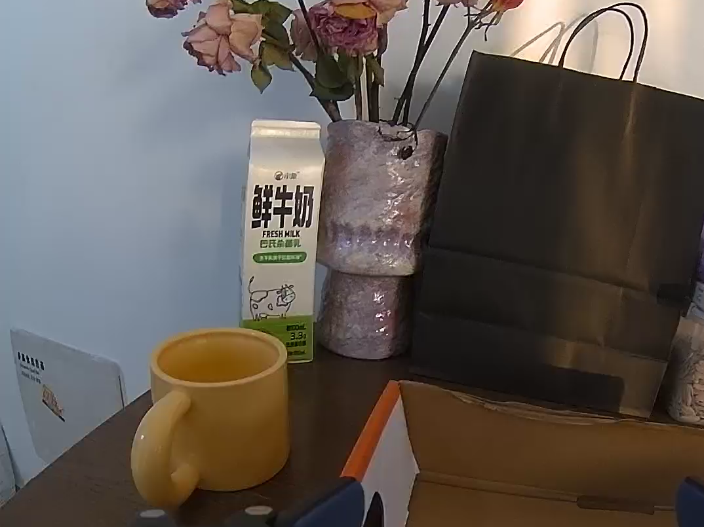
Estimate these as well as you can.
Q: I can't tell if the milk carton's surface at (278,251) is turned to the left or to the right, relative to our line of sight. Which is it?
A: right
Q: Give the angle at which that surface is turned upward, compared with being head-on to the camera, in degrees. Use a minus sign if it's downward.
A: -10
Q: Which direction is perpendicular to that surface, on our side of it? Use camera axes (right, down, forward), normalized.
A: (0.29, 0.20, -0.94)
